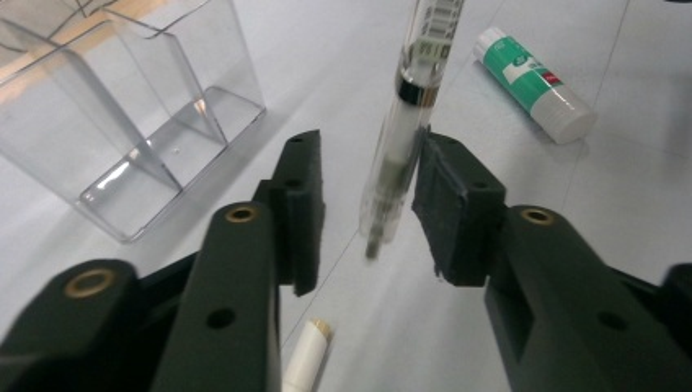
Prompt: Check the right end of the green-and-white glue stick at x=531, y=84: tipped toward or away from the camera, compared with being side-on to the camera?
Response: Toward

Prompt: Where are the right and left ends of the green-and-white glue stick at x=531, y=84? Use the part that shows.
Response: x=583, y=136 and x=480, y=34

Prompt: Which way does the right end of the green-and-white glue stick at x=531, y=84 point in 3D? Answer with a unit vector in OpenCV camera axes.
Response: [0.32, 0.77, -0.55]

